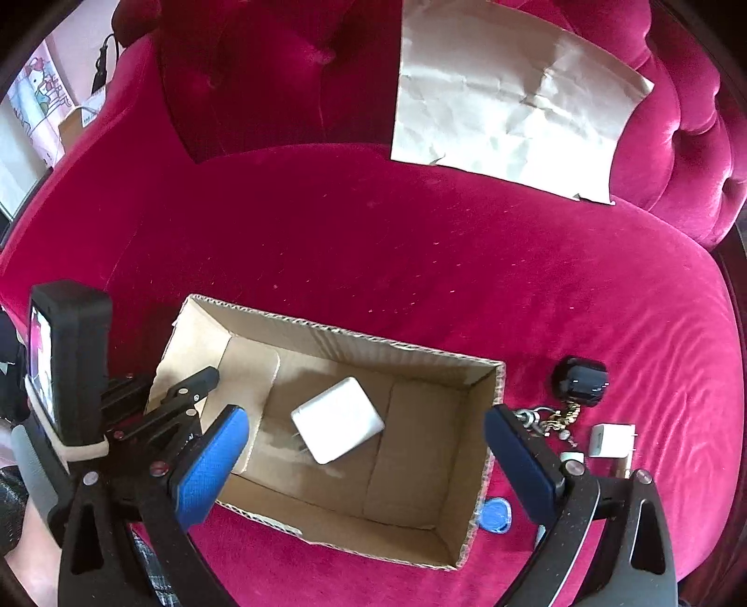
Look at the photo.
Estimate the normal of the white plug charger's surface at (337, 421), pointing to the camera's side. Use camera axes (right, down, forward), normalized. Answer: x=0.00, y=-0.25, z=-0.97
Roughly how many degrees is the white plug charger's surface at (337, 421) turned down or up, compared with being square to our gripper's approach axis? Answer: up by 26 degrees
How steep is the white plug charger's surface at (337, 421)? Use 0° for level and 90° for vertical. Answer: 12 degrees
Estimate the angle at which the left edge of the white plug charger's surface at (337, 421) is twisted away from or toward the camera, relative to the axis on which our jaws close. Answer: 0 degrees
